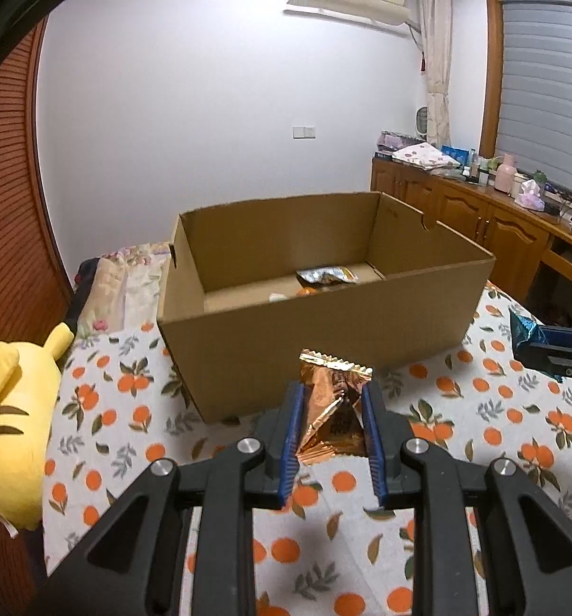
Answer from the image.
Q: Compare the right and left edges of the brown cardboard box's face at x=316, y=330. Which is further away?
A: Right.
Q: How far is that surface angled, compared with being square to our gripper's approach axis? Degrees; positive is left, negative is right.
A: -26
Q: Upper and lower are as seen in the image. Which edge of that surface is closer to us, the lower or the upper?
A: Upper.
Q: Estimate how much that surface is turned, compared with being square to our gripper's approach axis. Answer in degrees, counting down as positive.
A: 27
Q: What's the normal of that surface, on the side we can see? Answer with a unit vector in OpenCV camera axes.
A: x=0.28, y=0.60, z=-0.75
